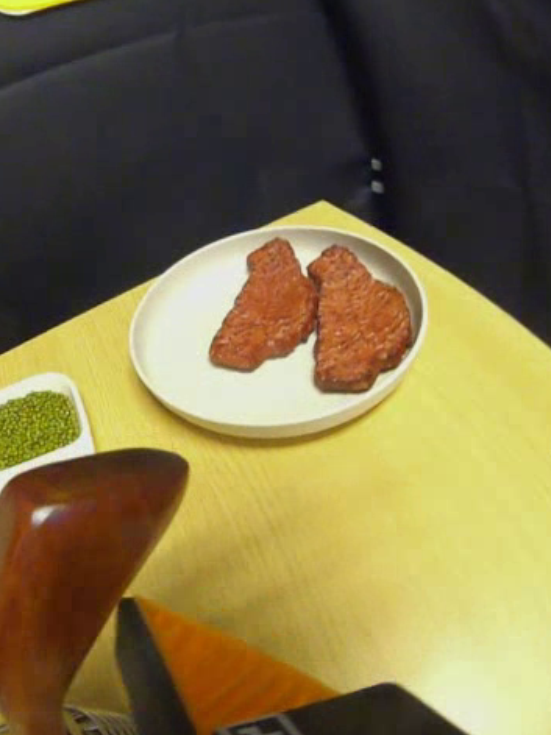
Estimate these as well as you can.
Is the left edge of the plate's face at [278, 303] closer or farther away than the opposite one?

Farther away

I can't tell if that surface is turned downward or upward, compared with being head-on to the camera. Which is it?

Upward

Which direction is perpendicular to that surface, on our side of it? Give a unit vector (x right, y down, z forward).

x=-0.23, y=-0.61, z=-0.76

